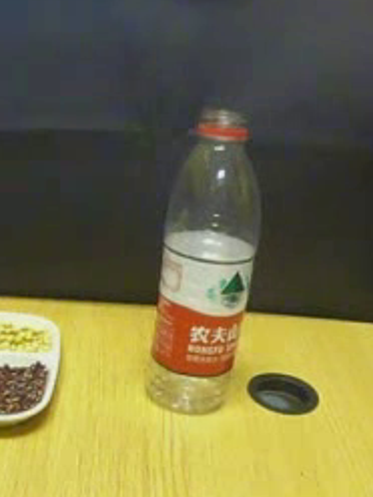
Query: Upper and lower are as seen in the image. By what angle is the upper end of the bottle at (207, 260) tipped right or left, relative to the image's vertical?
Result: 8 degrees right
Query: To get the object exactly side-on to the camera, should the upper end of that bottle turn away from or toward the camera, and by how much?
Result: Turn it 10 degrees away from the camera
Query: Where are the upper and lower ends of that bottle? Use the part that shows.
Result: (223, 109) and (179, 411)
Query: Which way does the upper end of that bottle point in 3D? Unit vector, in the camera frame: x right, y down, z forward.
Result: x=0.13, y=-0.98, z=-0.15
